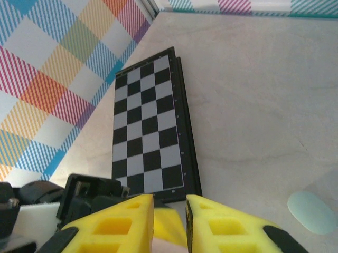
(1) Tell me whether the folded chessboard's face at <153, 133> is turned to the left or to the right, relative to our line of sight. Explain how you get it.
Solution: Normal (right, down, forward): [-0.44, -0.39, -0.81]
Result: to the left
